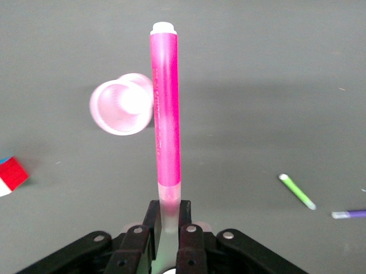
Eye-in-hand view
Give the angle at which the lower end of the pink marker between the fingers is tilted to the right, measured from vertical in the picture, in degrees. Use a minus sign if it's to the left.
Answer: 3
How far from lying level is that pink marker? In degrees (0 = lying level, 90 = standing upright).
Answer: 6 degrees
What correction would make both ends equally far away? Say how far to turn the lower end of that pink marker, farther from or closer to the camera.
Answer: turn it 16 degrees closer to the camera
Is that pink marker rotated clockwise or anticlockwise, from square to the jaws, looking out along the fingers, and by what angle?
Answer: 0 degrees
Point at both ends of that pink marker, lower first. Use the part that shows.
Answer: (x=171, y=211) and (x=163, y=21)
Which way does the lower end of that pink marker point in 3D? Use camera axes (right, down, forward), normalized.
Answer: (0.02, 0.95, 0.31)
